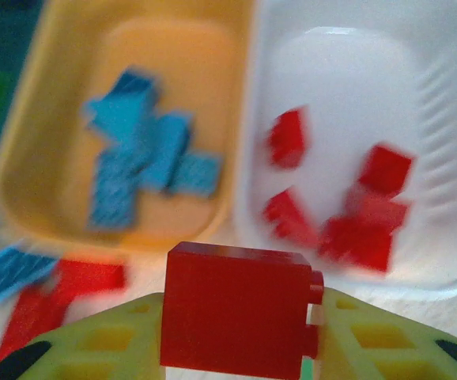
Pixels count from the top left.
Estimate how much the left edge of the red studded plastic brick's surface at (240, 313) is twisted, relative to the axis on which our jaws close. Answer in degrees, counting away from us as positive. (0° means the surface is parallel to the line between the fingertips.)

0

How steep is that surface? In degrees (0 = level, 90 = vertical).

14 deg

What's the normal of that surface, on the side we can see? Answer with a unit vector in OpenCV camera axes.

(-0.02, -0.03, -1.00)

